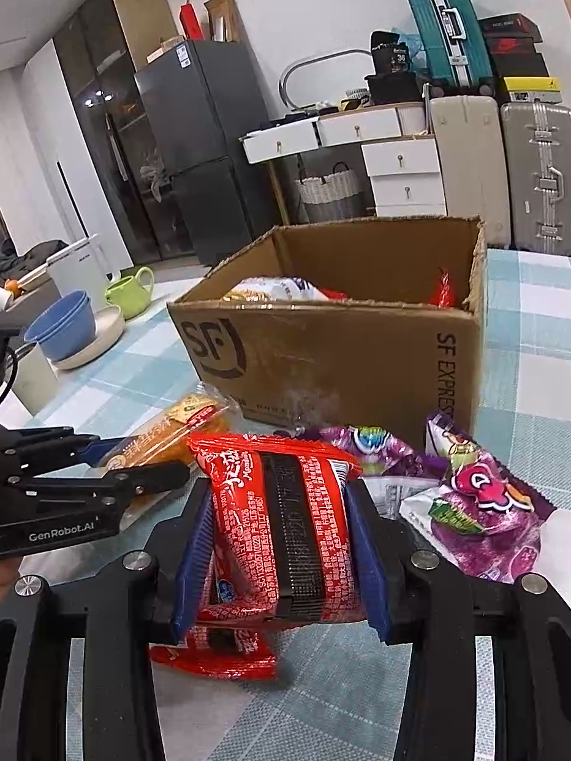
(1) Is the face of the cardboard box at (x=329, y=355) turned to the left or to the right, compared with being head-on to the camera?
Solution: to the left
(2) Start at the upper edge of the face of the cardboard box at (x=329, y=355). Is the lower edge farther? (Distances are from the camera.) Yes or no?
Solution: yes
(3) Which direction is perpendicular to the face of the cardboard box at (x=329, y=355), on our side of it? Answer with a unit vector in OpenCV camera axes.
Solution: [-0.48, 0.60, -0.63]
